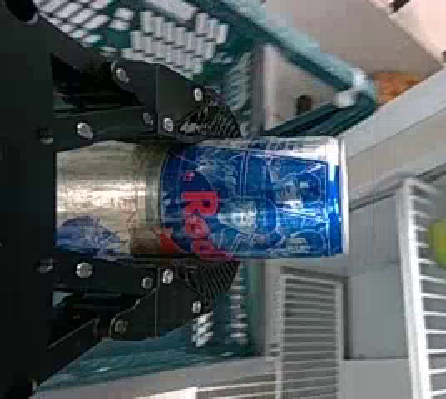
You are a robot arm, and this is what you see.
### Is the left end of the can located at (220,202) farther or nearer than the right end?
farther

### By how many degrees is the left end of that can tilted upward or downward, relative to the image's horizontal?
downward by 1°

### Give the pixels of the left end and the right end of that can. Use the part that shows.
(57,204) and (347,200)

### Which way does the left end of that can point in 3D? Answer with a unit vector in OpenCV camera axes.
[-0.94, 0.01, 0.35]

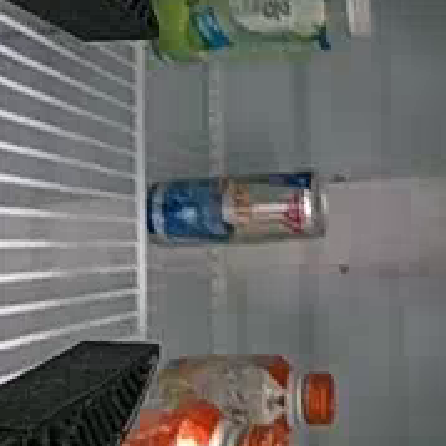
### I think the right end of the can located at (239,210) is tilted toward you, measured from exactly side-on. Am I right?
yep

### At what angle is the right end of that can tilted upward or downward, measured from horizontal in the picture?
upward by 3°

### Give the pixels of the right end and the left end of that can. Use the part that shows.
(325,204) and (147,215)

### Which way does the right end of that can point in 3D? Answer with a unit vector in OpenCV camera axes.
[0.93, -0.05, -0.37]

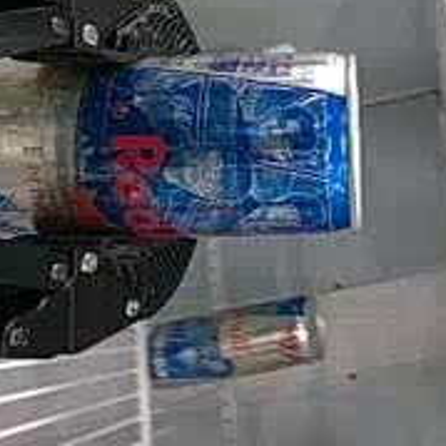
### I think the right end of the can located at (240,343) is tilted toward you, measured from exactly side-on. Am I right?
yep

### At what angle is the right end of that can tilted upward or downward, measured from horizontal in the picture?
upward by 9°

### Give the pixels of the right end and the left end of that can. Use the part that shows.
(323,329) and (150,358)

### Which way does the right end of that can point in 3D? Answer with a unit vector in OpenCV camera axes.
[0.92, -0.16, -0.37]

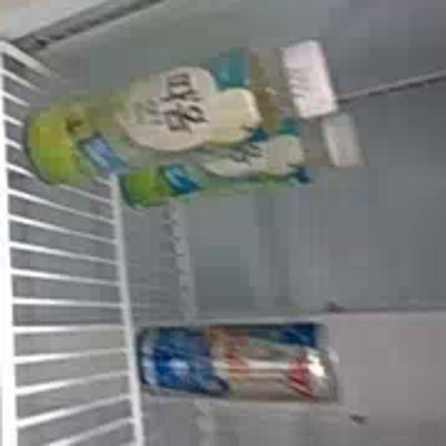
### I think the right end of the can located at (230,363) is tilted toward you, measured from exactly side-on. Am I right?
yep

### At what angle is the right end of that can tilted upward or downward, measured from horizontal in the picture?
downward by 1°

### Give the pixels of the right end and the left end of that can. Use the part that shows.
(332,366) and (139,361)

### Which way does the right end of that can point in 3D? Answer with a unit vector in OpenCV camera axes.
[0.95, -0.15, -0.26]

